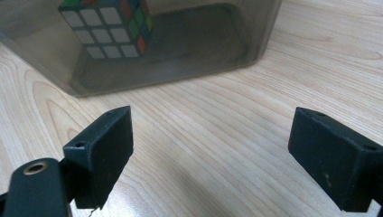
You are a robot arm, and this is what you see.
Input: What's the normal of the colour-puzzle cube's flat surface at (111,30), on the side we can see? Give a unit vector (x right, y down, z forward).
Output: [0.13, 0.83, -0.53]
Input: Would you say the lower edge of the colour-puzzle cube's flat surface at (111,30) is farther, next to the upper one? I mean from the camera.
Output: Yes
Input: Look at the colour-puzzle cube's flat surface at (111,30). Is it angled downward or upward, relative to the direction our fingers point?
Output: Downward
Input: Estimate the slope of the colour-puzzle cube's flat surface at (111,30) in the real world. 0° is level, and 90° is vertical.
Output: 87 degrees
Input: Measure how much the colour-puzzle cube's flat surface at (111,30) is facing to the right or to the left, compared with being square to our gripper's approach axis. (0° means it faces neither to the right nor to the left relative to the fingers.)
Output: To the right by 10 degrees
